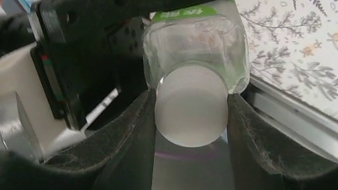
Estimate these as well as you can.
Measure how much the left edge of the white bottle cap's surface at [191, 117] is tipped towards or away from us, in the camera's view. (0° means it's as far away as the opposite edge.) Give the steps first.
Normal (right, down, forward): x=-0.12, y=0.46, z=-0.88
Result: Away from us by 4°

